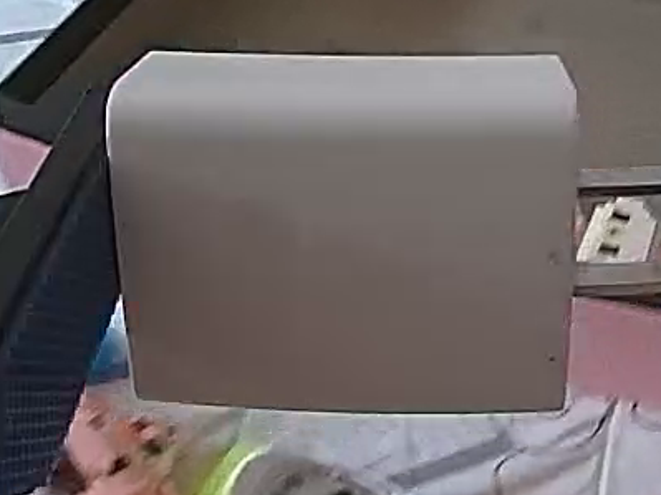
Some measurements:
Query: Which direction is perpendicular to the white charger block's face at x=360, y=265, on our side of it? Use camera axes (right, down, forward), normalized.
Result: (-0.08, 0.34, -0.94)
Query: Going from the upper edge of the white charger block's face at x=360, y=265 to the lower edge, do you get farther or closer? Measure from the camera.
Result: farther
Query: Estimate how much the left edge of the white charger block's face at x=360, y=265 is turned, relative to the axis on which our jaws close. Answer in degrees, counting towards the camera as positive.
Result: -1
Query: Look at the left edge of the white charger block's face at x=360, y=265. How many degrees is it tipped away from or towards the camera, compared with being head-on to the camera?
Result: 3 degrees away from the camera
